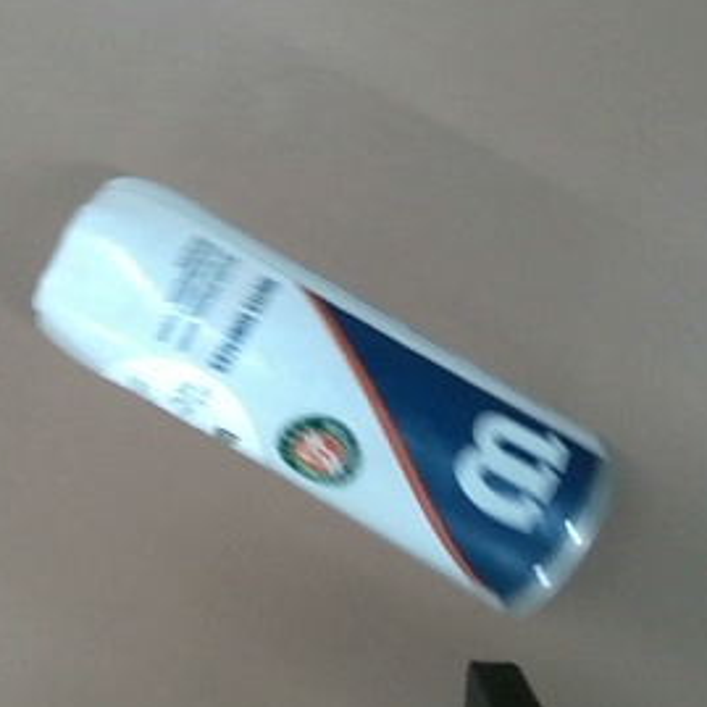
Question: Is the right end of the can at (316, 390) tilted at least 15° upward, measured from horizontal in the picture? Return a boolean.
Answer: False

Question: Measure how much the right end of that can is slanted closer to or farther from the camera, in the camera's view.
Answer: Farther by 6°.

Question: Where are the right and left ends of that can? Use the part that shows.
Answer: (584, 555) and (62, 233)

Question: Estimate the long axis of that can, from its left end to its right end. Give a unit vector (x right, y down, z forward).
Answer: x=0.84, y=0.52, z=0.11

